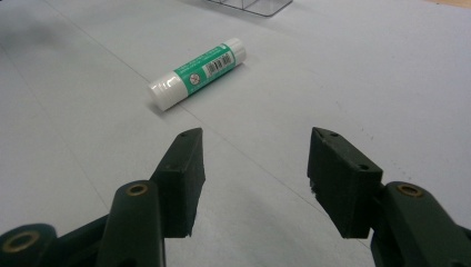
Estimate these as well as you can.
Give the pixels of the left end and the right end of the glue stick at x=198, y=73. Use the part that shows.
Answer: x=153, y=100 and x=243, y=46
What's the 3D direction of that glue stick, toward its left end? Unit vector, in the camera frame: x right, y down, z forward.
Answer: [-0.76, 0.56, -0.33]
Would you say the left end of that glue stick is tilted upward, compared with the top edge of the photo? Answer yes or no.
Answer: No
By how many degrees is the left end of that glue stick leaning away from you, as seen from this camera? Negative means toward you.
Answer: -21
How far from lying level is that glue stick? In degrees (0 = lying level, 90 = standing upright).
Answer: 0 degrees
